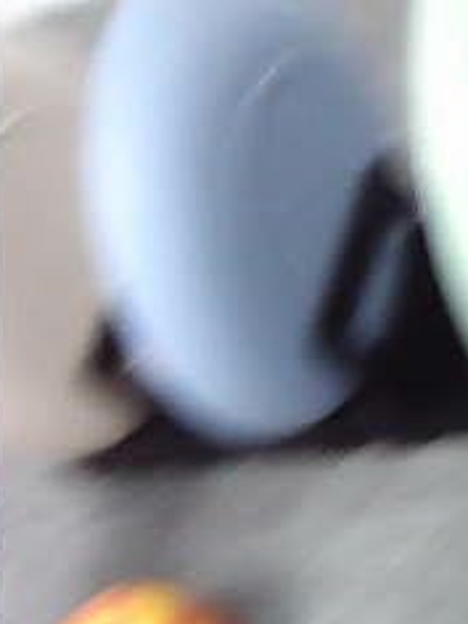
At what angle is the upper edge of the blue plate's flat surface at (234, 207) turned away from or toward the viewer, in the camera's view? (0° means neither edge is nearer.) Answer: 3 degrees away
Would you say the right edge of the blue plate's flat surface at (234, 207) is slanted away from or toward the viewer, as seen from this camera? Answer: away
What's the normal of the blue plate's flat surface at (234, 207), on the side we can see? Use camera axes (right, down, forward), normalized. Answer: [0.78, 0.00, -0.62]
